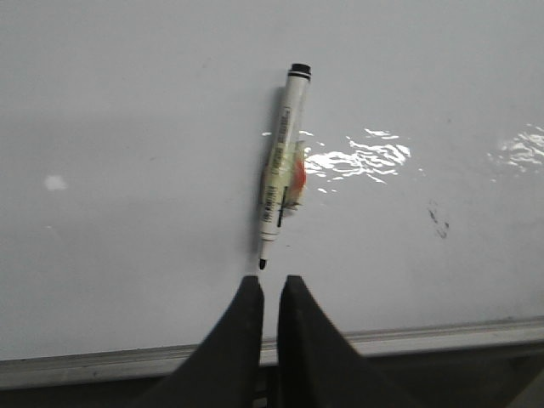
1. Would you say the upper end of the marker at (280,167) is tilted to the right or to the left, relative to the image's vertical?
To the right
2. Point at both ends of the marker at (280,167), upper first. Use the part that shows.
(300,63) and (260,268)
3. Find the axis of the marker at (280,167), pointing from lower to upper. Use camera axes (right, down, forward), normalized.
(0.19, -0.97, -0.12)
